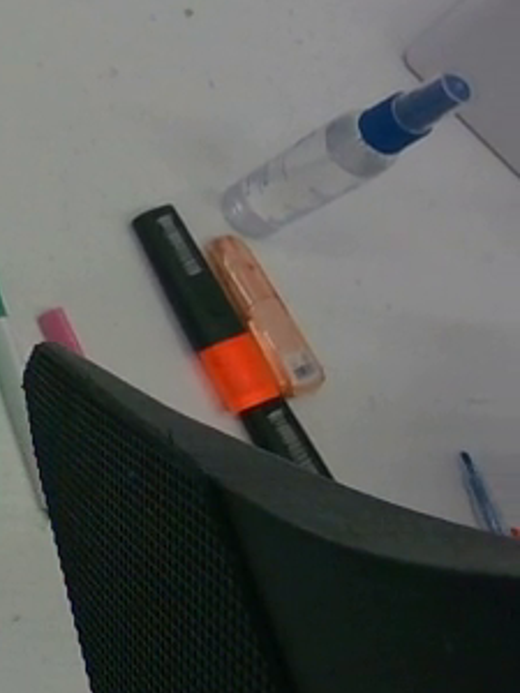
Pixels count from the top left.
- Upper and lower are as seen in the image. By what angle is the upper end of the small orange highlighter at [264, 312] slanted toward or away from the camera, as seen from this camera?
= 5 degrees away
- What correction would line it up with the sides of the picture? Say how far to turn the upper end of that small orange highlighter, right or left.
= Turn it 31 degrees right
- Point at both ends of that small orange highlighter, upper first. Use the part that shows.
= [218, 236] and [311, 392]
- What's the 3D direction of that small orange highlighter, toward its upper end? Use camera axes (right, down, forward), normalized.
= (-0.46, -0.89, 0.06)
